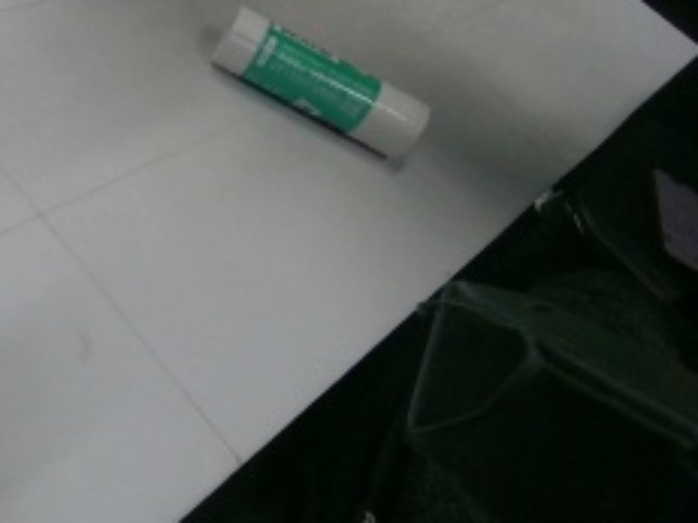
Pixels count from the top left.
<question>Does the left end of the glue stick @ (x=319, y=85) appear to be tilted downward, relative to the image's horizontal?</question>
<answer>no</answer>
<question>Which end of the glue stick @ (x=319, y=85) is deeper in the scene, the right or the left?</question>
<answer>right</answer>
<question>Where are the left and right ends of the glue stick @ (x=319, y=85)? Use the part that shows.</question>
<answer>(x=224, y=33) and (x=418, y=138)</answer>
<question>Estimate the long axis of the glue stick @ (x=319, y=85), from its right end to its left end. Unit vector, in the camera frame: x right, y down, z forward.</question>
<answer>[-0.80, -0.46, -0.38]</answer>
